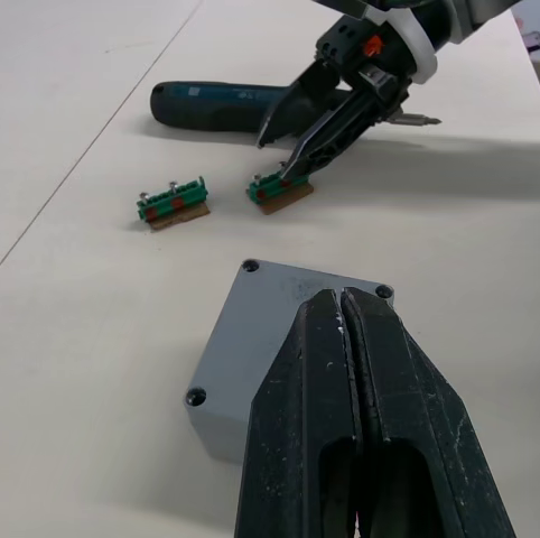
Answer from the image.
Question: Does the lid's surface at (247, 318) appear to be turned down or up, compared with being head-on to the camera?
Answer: up

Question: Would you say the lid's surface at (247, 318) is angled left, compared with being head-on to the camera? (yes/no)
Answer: yes

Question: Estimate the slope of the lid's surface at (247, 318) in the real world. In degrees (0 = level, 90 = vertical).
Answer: 3°

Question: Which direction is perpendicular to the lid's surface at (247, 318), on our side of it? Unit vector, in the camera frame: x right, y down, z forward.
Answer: [-0.09, -0.67, -0.74]

